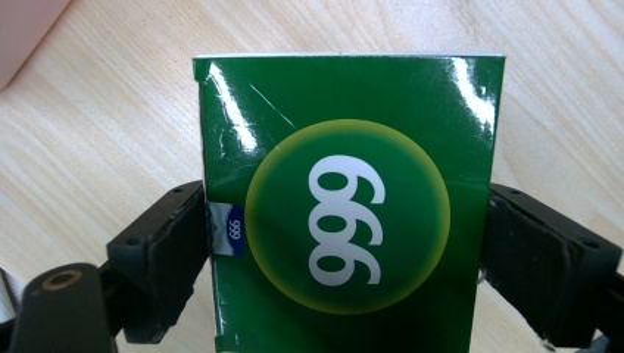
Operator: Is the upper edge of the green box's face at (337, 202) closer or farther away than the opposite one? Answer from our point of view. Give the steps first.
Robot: Normal (right, down, forward): [-0.05, 0.22, -0.97]
Result: Closer
